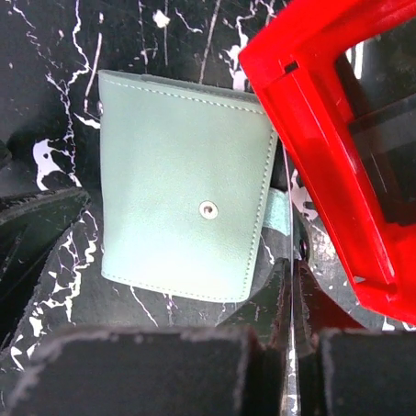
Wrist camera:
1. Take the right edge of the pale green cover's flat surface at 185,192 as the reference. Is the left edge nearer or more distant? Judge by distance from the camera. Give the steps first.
Normal (right, down, forward): (-0.26, 0.32, -0.91)
Result: more distant
